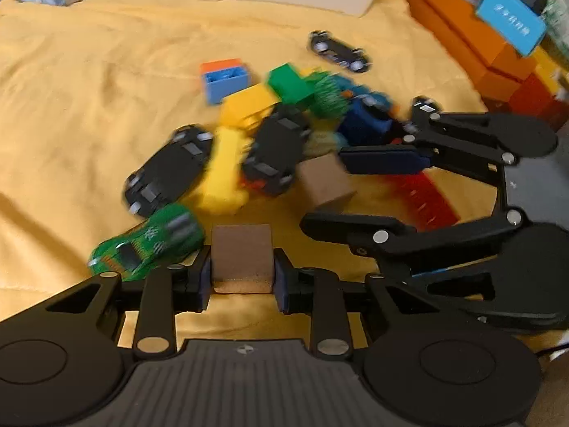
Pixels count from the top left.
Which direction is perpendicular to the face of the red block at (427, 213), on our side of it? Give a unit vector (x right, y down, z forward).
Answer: x=-0.46, y=0.25, z=-0.85
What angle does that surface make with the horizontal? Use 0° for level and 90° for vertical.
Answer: 60°.
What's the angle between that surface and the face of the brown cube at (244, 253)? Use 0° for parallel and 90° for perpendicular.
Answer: 58°.
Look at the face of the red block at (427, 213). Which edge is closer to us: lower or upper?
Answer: Upper.
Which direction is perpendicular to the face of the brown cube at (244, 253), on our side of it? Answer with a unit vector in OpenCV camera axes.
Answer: x=0.09, y=-0.54, z=-0.84
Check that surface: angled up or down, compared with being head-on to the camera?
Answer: Up.
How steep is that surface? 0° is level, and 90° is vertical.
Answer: 14°.
